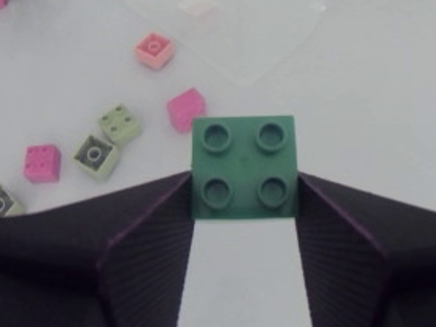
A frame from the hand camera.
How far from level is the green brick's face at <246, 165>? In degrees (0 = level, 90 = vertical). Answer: 19°
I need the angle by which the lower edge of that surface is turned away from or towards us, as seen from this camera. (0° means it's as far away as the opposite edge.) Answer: 7° towards
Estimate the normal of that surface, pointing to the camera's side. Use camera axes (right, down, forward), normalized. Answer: x=-0.10, y=-0.13, z=-0.99
